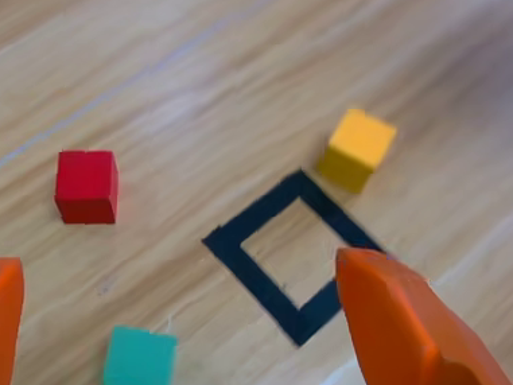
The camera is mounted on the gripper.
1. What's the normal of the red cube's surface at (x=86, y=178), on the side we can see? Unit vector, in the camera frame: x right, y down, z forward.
x=0.11, y=-0.48, z=-0.87
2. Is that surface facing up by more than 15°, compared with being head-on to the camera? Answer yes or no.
yes
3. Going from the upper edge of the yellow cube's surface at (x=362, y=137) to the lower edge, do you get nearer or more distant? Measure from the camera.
nearer
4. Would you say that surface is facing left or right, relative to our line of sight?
right
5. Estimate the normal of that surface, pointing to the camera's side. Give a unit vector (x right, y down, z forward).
x=0.14, y=-0.49, z=-0.86
